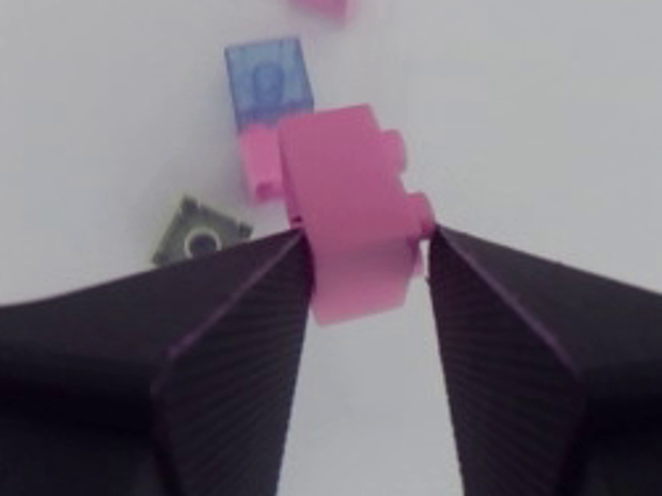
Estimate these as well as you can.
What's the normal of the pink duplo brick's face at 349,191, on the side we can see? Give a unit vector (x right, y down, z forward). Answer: [-0.10, -0.21, -0.97]
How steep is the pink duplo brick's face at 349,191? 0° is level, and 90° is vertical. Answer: 11 deg.
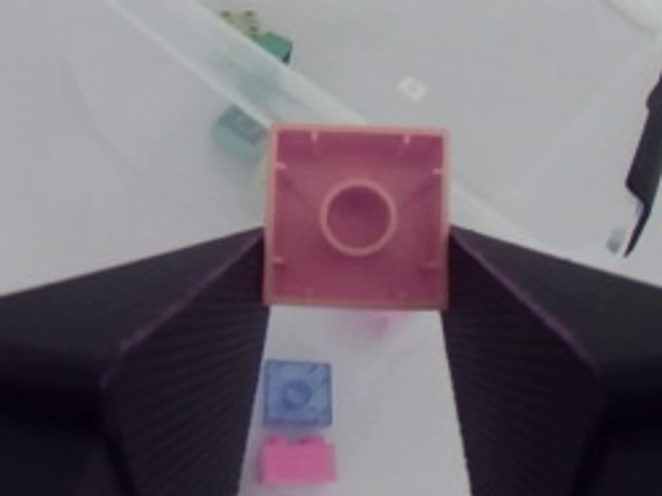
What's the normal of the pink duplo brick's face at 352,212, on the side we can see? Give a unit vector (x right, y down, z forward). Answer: [-0.08, 0.04, -1.00]
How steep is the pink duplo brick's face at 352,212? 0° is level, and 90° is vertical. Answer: 32 deg.
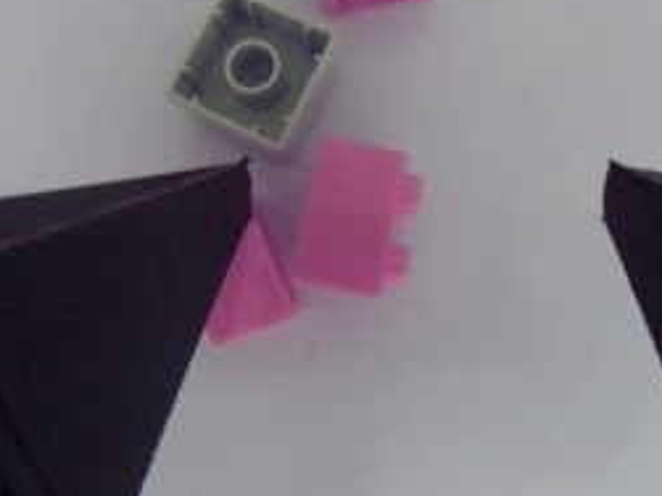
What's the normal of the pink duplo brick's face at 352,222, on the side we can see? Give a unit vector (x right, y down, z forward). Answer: [-0.03, 0.00, -1.00]
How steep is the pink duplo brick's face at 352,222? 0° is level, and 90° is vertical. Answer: 1 deg.
